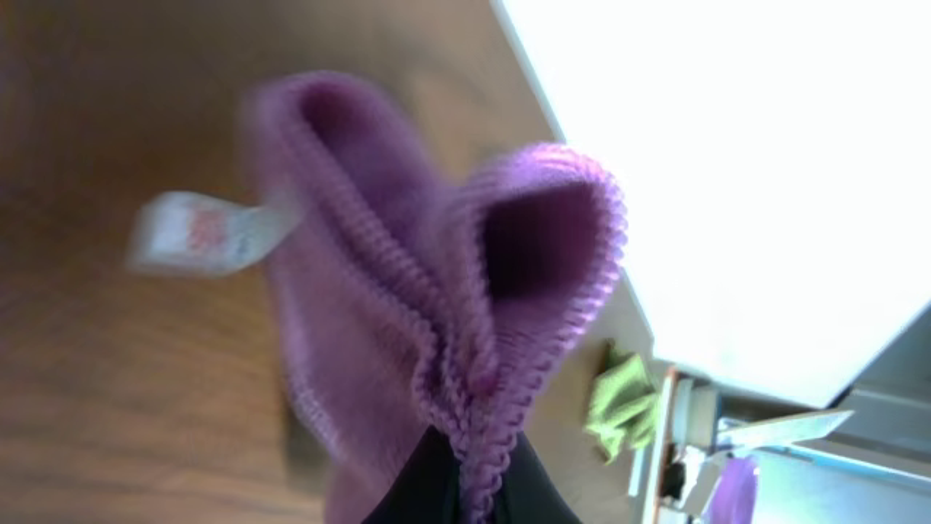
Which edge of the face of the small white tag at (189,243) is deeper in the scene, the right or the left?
the right edge
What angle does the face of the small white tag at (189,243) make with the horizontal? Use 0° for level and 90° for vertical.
2 degrees
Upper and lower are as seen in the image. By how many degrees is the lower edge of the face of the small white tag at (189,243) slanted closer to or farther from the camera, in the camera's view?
farther from the camera by 7 degrees
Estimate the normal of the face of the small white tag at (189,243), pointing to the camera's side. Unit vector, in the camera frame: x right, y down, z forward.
(0.84, 0.14, -0.53)
